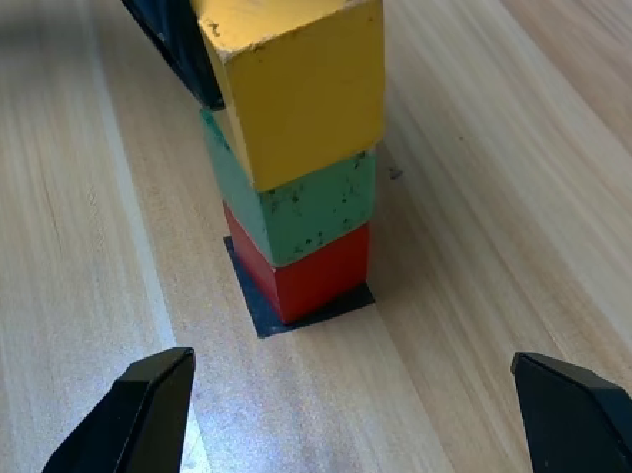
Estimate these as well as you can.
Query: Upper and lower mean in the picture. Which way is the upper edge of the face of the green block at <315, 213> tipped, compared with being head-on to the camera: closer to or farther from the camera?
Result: closer
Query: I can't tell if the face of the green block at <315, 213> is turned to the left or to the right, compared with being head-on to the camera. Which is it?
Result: right
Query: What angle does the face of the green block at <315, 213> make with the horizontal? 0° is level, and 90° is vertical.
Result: 88 deg
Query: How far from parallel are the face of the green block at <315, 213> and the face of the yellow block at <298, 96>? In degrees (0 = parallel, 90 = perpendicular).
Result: 6 deg
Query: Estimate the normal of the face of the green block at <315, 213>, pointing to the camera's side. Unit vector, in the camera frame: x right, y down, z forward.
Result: [0.50, 0.62, -0.60]
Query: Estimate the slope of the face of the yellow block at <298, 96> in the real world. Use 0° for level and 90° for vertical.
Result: 85 deg
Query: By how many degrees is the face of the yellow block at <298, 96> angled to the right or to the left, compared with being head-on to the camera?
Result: right by 27 deg
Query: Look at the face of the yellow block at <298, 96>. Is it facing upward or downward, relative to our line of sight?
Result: down
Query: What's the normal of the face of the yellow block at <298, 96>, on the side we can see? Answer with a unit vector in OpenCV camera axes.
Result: [0.42, 0.62, -0.66]
